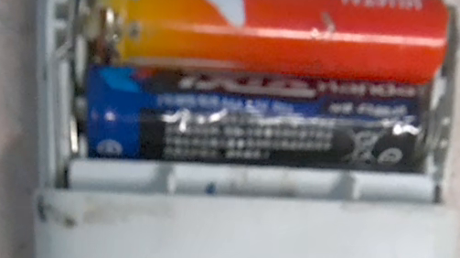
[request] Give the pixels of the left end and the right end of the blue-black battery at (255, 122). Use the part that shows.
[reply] (84, 116) and (428, 128)
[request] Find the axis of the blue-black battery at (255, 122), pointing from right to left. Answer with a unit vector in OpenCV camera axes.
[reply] x=-0.99, y=-0.03, z=-0.15
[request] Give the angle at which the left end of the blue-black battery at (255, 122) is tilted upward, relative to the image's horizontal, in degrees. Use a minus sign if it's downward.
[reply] 2
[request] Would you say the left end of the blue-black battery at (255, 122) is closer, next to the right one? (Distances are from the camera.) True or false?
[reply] True
